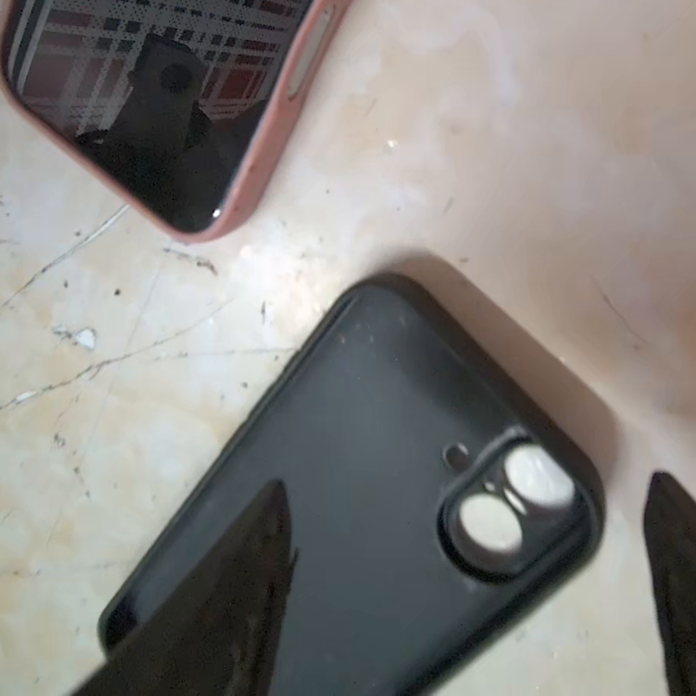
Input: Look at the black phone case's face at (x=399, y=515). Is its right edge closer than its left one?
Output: Yes.
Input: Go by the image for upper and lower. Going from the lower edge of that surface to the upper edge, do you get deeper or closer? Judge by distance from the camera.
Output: Closer.
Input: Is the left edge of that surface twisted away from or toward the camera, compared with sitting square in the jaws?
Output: Away.
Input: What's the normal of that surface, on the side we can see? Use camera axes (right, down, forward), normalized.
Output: (-0.41, 0.37, -0.83)
